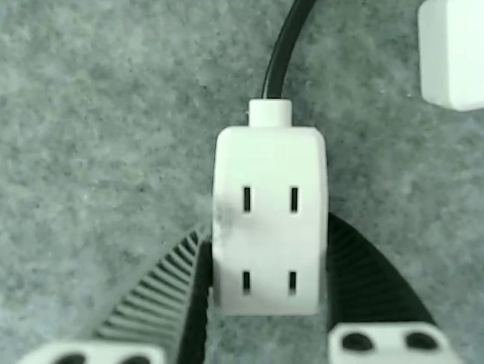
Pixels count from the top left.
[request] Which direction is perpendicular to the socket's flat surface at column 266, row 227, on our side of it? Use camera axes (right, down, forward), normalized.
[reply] [-0.13, 0.12, -0.98]
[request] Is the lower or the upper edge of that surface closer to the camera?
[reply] the upper edge
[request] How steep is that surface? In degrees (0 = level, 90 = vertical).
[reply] 15°
